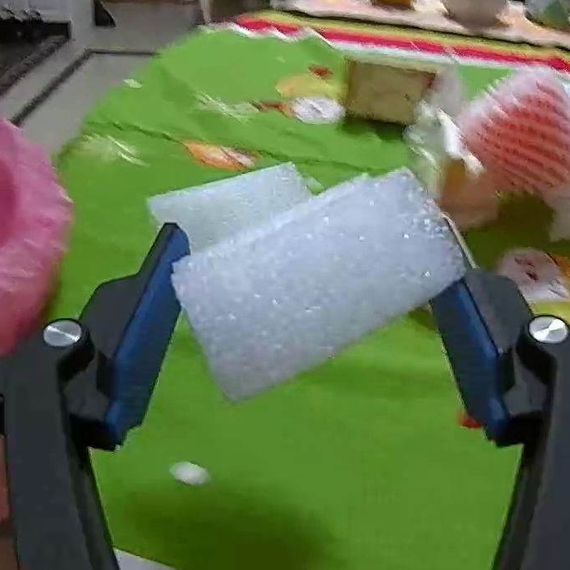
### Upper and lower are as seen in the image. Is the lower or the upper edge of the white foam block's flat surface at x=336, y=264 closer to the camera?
Lower

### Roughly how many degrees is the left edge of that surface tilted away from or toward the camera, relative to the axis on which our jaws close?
Away by 4 deg

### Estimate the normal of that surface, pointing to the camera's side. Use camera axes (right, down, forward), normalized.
[-0.10, -0.27, -0.96]

